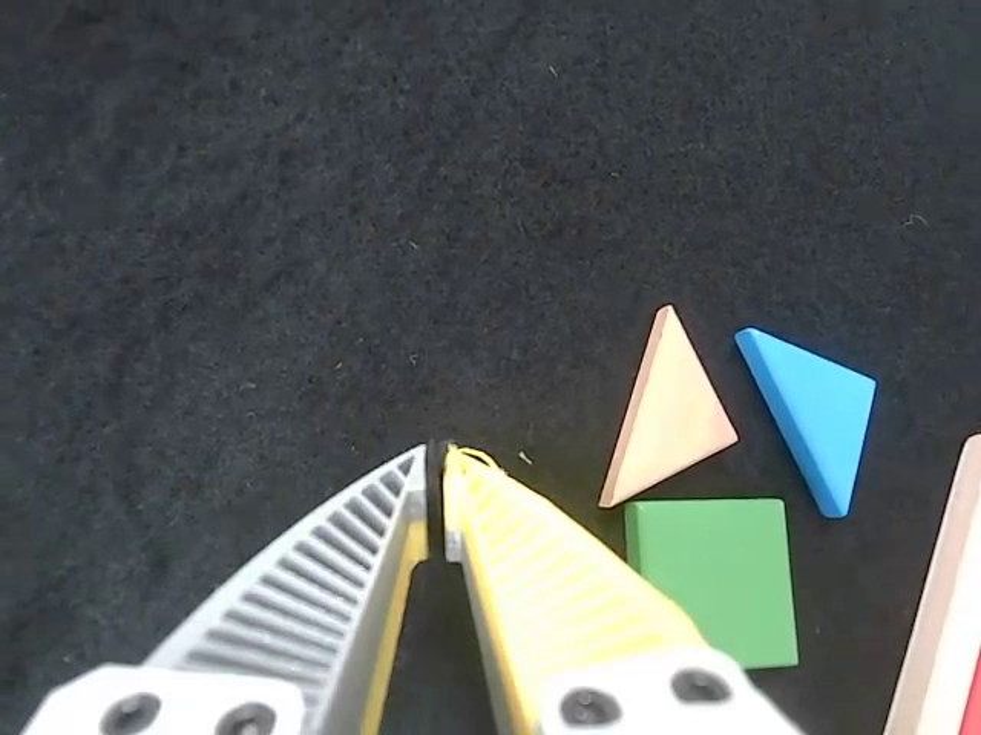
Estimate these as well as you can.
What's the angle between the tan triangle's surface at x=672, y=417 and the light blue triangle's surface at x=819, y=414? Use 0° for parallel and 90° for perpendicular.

2 deg

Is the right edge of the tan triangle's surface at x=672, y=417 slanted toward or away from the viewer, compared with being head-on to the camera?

Away from the viewer

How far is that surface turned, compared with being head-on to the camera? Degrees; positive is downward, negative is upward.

-6

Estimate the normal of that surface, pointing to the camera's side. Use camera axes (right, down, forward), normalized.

x=0.16, y=-0.16, z=-0.97

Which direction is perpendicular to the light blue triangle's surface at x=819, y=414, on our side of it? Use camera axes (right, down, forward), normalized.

x=0.12, y=-0.17, z=-0.98

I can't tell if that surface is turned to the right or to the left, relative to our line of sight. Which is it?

To the right

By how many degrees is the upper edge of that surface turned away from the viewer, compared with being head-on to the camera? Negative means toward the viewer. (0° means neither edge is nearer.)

8

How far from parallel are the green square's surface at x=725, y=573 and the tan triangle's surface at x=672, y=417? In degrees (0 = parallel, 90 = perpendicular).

1 deg

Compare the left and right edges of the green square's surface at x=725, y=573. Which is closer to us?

The left edge

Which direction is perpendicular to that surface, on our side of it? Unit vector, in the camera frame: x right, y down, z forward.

x=0.18, y=-0.17, z=-0.97

